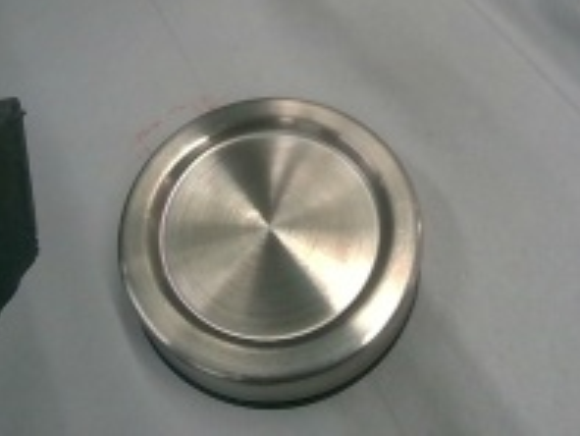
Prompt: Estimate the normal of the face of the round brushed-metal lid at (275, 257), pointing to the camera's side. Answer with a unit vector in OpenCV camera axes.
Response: x=-0.06, y=-0.41, z=-0.91

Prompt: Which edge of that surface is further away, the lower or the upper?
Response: upper

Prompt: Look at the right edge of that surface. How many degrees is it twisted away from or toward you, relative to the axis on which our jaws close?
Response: 4° toward

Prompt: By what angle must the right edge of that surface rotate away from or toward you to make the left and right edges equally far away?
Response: turn it 5° away from me

